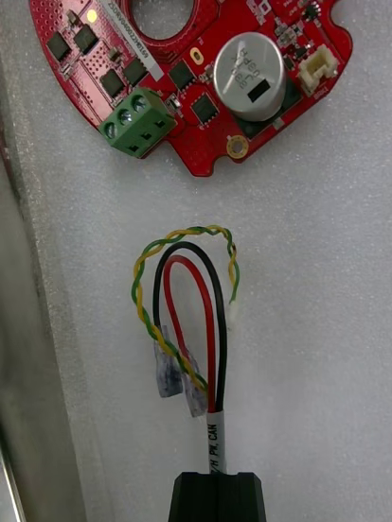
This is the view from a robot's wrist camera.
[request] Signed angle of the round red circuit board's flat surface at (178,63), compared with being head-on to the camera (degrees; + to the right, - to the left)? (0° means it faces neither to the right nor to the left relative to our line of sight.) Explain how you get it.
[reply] Normal (right, down, forward): [-0.29, 0.22, -0.93]
Result: -19
